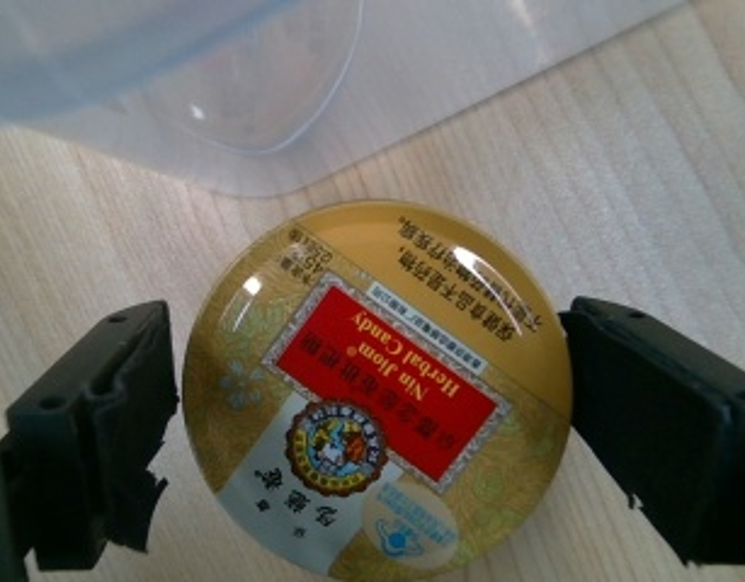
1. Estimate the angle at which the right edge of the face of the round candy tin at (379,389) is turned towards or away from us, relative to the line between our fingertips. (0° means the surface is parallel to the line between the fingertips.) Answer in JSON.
{"direction": "towards", "degrees": 5}
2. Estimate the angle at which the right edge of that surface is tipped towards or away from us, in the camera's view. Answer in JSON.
{"direction": "away", "degrees": 2}
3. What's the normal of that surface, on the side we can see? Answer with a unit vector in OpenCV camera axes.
x=0.02, y=0.07, z=-1.00
